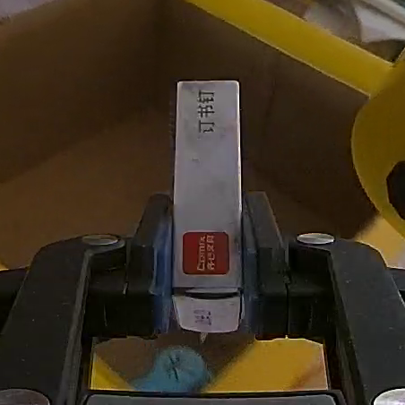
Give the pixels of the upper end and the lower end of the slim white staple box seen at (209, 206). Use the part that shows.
(210, 81) and (208, 332)
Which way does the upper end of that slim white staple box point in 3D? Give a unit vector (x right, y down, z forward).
x=0.01, y=-0.80, z=0.60
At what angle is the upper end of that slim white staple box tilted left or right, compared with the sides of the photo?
0 deg
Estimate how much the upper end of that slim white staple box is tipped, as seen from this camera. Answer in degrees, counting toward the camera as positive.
-38
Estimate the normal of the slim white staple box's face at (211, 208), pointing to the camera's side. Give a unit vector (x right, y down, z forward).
x=-0.03, y=-0.60, z=-0.80
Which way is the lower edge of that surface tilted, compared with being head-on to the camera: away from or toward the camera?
toward the camera
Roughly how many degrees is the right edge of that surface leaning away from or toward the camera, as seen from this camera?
1 deg toward the camera
